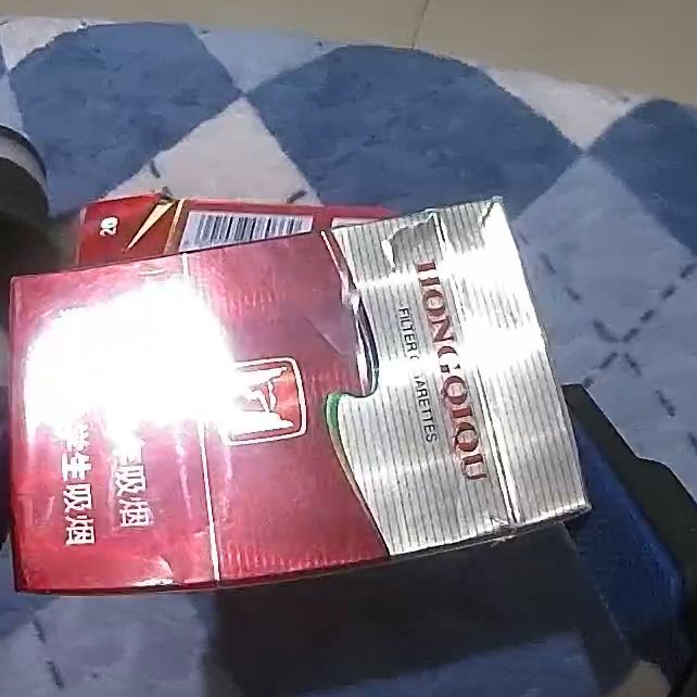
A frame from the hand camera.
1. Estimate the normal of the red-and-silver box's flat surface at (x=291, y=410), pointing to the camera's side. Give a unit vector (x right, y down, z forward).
(0.04, -0.31, -0.95)
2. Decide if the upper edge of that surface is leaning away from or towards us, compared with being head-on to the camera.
away
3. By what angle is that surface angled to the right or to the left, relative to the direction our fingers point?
left by 4°
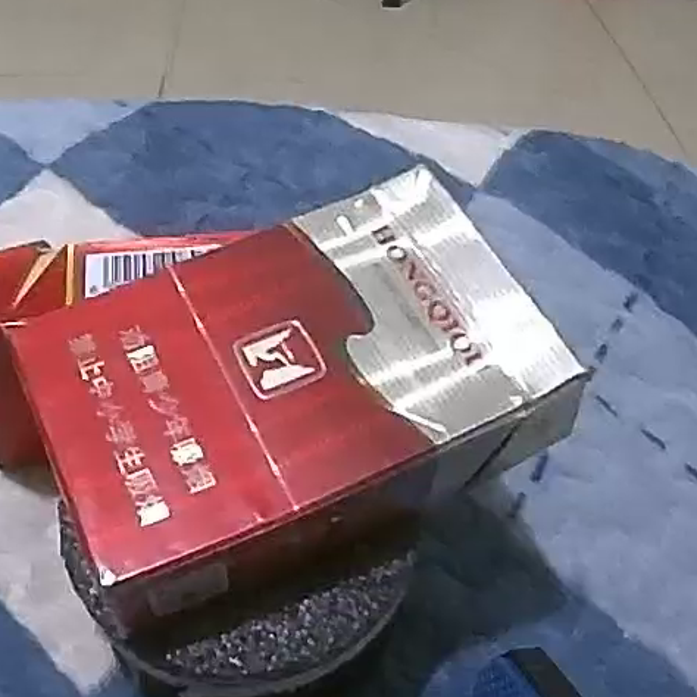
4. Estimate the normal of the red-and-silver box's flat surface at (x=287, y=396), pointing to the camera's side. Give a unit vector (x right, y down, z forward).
(0.03, -0.57, -0.82)
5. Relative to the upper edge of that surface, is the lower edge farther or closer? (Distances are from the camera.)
closer
